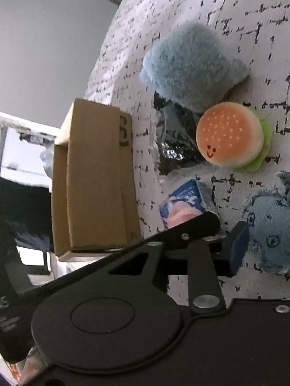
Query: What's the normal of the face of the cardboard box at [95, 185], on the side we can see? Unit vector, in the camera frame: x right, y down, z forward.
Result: x=0.43, y=-0.29, z=-0.85
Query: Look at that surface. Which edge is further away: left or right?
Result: Right.
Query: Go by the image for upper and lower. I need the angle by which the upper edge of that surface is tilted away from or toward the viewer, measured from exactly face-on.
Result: 19 deg away.
